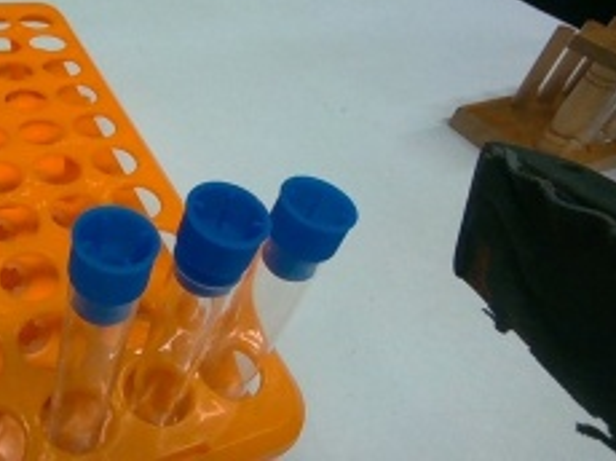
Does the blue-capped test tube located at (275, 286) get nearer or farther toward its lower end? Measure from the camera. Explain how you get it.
Ends: lower (218, 391); upper (330, 184)
Axis, upper to lower (right, down, forward): (-0.36, 0.67, 0.64)
Result: Farther

